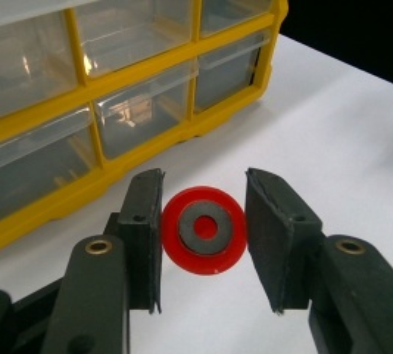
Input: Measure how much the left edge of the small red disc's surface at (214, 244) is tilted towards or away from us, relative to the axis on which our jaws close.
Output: 0°
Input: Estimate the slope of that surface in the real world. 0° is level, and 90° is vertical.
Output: 28°
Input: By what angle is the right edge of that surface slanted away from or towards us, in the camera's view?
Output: away by 7°
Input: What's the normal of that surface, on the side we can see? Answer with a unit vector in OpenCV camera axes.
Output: x=0.07, y=-0.24, z=-0.97
